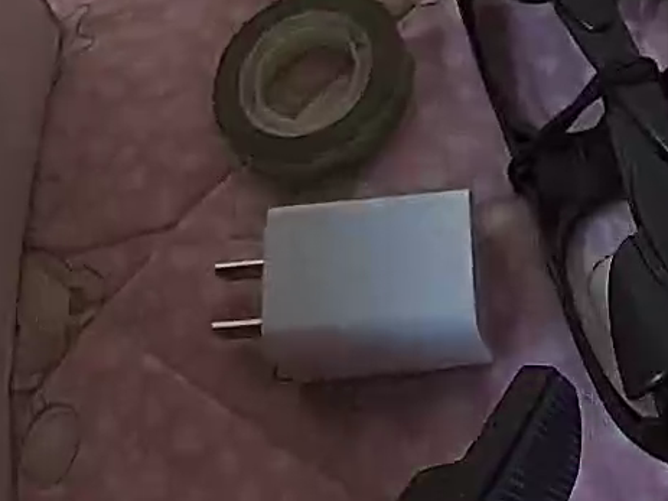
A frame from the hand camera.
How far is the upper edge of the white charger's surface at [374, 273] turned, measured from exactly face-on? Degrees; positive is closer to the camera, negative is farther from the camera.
-22
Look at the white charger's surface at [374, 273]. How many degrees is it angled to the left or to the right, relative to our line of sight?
Left by 16 degrees.
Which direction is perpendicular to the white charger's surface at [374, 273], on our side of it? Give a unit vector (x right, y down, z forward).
[-0.29, -0.39, -0.87]
